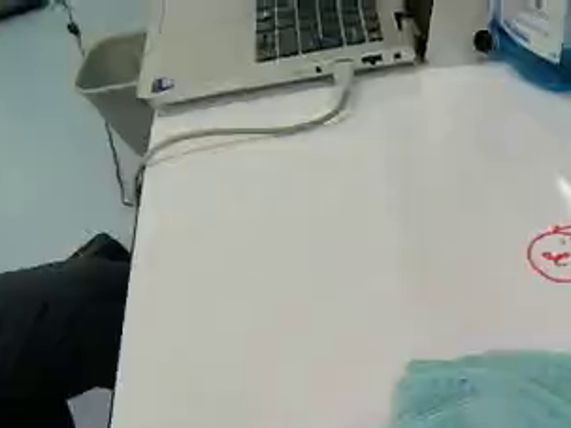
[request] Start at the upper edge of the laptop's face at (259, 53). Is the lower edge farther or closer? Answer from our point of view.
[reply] closer
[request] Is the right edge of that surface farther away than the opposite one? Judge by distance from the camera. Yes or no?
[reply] no
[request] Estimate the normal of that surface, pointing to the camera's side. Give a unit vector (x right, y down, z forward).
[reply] x=-0.34, y=-0.73, z=-0.59
